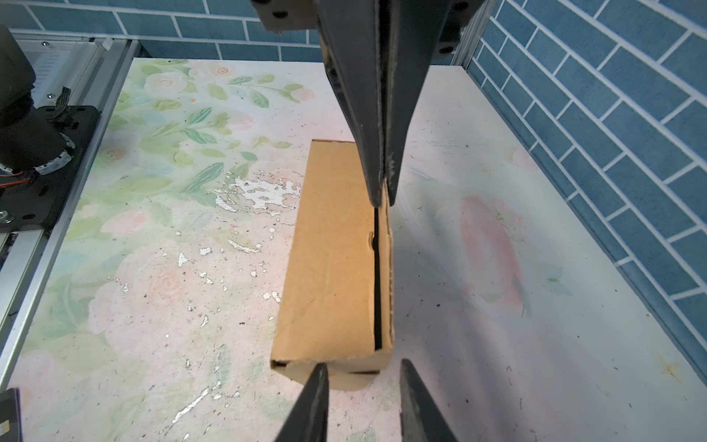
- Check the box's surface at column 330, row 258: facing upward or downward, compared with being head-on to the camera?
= Up.
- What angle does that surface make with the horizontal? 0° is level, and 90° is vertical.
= 9°.
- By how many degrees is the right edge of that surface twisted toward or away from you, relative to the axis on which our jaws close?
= Toward by 1°.
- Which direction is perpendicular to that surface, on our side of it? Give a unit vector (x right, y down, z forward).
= x=-0.03, y=-0.53, z=-0.85
